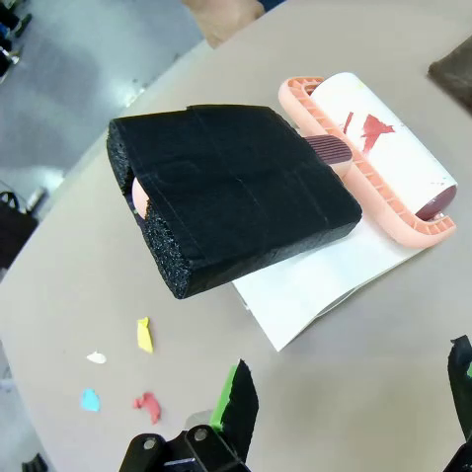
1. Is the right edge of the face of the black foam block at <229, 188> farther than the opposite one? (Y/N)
Y
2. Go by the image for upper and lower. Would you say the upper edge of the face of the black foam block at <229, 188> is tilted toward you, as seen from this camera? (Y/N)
N
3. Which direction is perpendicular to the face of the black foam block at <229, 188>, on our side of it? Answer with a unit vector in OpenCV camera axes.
[0.31, -0.52, -0.79]
